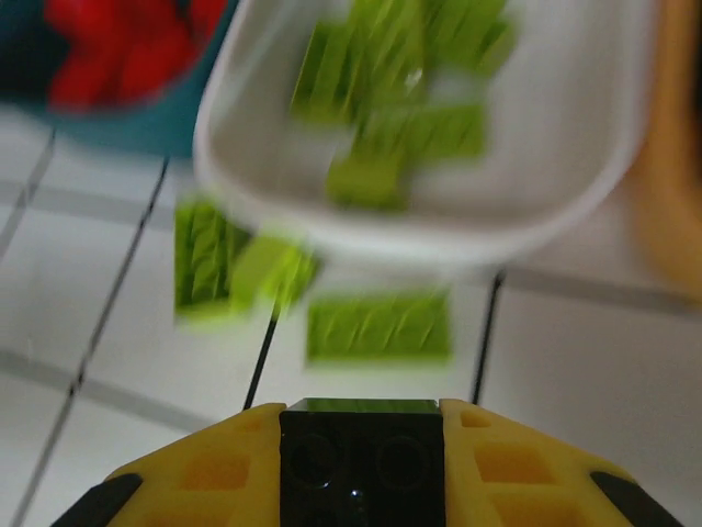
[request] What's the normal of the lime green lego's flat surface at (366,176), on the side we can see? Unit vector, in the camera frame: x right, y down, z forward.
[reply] [-0.22, -0.36, -0.90]
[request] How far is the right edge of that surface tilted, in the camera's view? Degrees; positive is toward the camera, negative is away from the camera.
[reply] 13
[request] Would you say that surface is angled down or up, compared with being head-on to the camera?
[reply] Up
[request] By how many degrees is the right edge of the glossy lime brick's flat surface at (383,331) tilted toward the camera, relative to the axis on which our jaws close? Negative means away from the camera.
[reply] 13
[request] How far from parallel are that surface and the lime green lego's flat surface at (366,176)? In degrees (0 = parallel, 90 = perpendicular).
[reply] 2 degrees
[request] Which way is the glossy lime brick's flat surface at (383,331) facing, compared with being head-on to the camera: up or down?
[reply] Up
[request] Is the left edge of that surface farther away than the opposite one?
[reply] Yep
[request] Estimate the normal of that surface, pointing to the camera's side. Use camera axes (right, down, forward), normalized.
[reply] [-0.25, -0.35, -0.90]
